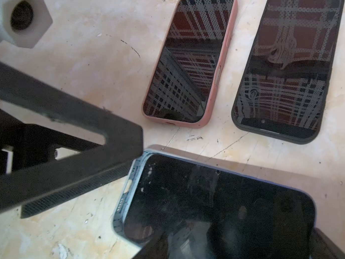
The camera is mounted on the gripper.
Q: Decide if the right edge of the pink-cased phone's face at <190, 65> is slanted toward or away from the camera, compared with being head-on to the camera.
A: Toward
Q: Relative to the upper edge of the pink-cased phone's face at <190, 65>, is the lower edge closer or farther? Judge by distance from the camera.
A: Closer
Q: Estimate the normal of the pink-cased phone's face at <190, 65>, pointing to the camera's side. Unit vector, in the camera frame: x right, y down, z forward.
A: [-0.51, -0.33, -0.79]
